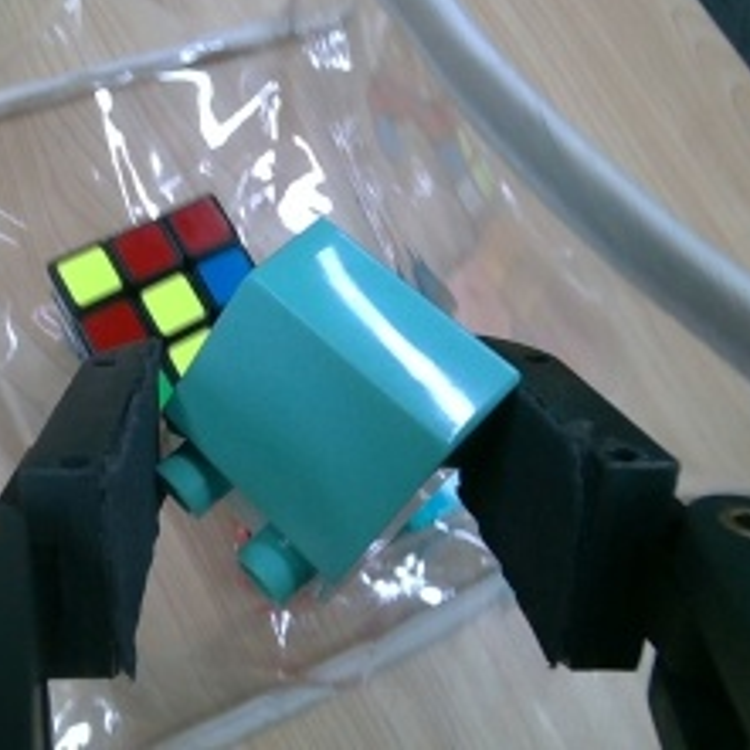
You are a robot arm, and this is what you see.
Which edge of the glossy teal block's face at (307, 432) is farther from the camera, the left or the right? the left edge
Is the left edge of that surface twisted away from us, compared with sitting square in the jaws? yes
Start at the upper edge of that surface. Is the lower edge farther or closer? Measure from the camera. farther
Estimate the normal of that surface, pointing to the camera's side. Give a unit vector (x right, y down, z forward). (-0.33, 0.19, -0.92)
